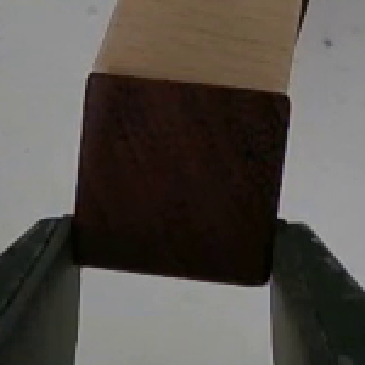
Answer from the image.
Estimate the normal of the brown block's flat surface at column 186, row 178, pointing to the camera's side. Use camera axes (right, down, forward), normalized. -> x=-0.07, y=0.20, z=-0.98
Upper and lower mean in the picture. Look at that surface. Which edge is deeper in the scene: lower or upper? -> the lower edge
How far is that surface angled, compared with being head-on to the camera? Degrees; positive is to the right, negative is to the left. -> -4
